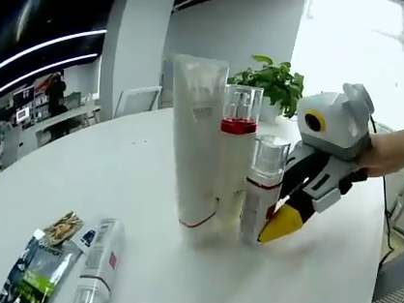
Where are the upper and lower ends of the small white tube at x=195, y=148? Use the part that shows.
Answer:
x=204, y=55 and x=197, y=244
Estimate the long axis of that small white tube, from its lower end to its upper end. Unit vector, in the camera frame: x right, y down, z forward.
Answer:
[0.02, -0.95, -0.30]
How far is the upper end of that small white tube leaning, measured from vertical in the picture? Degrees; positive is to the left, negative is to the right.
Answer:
-2
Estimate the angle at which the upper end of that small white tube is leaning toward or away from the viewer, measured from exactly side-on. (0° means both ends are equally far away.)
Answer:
Toward by 21°
